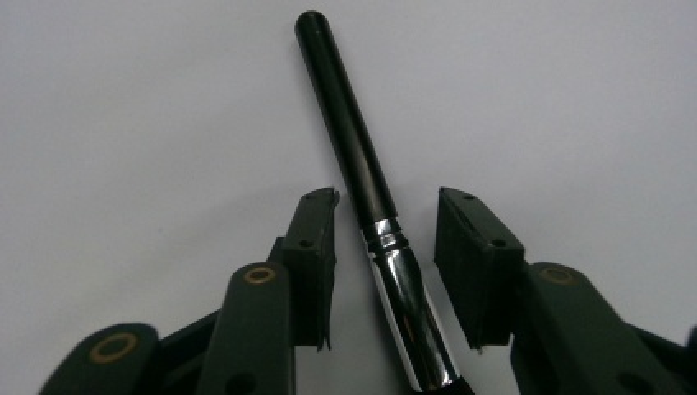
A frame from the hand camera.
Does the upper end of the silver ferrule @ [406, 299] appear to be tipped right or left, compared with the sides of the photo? left
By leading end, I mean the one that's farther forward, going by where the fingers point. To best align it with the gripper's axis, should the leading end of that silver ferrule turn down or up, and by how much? turn it 56 deg down
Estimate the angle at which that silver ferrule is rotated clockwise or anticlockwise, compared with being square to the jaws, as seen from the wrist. 21 deg anticlockwise
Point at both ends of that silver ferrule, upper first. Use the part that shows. [379, 221] and [437, 389]
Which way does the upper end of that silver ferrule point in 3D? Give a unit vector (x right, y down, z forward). (-0.30, -0.92, 0.26)
